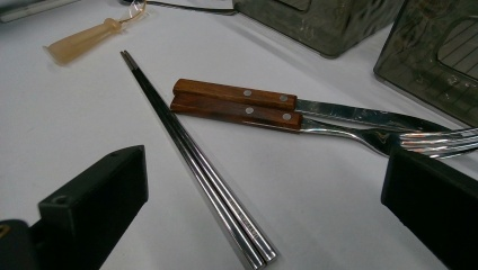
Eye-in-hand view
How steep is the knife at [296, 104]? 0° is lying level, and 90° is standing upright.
4 deg.
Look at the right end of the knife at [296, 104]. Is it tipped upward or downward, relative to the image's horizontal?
Downward.
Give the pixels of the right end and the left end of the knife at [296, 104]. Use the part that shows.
[448, 130] and [173, 84]
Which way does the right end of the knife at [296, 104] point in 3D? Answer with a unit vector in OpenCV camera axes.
(0.97, 0.19, -0.16)
